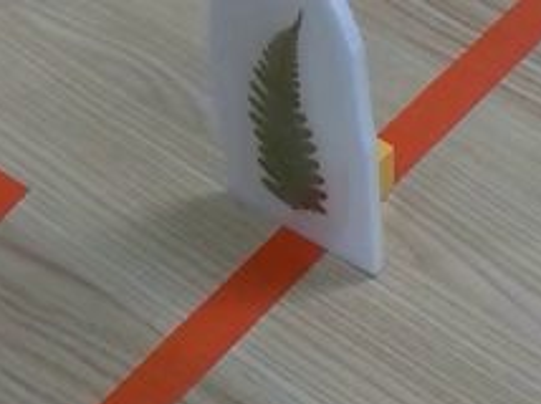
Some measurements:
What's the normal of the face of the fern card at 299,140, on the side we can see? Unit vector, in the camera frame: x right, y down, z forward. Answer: [-0.57, 0.63, -0.52]
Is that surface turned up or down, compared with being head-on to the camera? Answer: Down.
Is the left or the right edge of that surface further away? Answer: Left.
